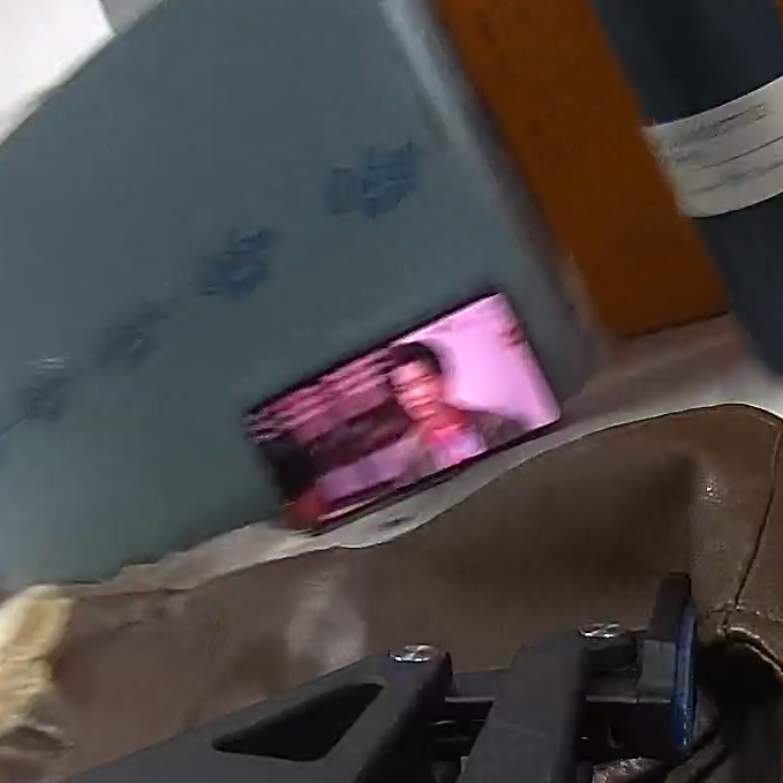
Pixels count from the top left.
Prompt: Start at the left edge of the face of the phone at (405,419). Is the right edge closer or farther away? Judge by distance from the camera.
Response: closer

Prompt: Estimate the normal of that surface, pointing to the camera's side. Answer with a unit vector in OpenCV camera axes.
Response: x=-0.39, y=0.21, z=-0.89

